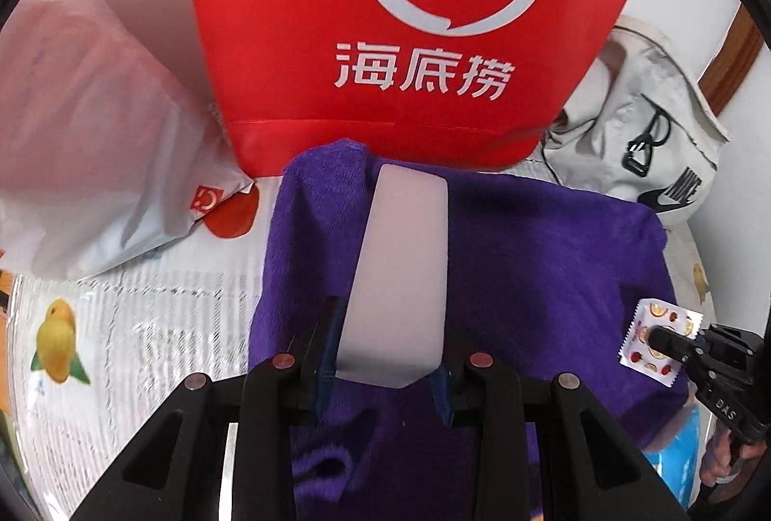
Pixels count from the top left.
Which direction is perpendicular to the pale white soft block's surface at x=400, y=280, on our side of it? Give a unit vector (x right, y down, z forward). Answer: (0.23, -0.51, -0.83)
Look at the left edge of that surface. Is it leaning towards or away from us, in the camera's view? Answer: Towards.
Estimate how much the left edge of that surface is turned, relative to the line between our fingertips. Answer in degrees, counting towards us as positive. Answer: 11
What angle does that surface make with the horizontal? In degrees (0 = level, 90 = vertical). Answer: 10 degrees.
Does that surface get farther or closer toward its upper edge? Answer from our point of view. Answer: Farther.
